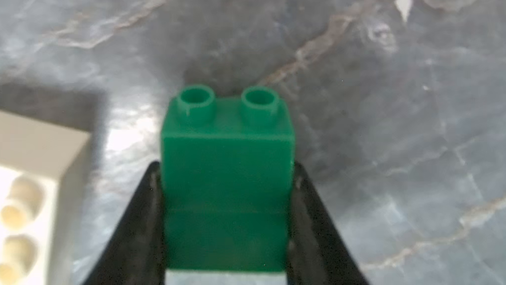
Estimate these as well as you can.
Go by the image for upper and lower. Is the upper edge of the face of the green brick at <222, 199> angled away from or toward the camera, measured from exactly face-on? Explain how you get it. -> Normal (right, down, forward): [0.04, 0.51, -0.86]
Result: Toward
